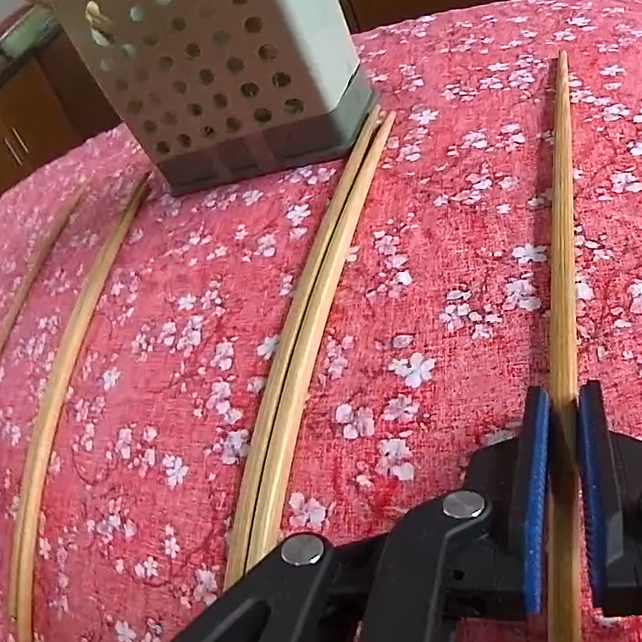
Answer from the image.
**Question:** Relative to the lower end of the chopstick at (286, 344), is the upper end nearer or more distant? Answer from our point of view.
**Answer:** more distant

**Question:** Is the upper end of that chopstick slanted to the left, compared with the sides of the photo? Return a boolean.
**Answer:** false

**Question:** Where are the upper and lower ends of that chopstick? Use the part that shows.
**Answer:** (379, 108) and (232, 589)

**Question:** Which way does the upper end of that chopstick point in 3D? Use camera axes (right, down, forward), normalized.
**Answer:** x=0.27, y=-0.83, z=0.49

